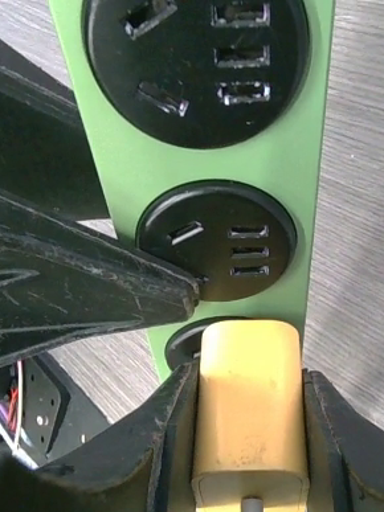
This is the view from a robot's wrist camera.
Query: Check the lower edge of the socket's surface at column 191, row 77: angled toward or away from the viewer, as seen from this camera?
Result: away
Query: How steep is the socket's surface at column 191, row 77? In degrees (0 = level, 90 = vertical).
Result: 60°
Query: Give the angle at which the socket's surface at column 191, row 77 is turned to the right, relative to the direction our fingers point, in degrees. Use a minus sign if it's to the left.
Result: 1
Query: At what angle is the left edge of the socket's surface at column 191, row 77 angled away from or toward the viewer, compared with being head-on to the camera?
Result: away by 5°
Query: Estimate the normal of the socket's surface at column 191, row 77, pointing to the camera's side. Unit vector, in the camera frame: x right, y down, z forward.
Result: (-0.07, 0.69, -0.72)
